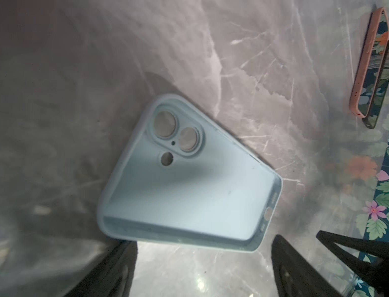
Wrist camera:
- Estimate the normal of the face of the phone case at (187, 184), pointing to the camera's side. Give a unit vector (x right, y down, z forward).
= [0.52, 0.17, -0.84]
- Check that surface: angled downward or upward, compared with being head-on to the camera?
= downward
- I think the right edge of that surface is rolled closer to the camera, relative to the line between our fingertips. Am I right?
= nope
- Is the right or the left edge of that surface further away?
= the right edge
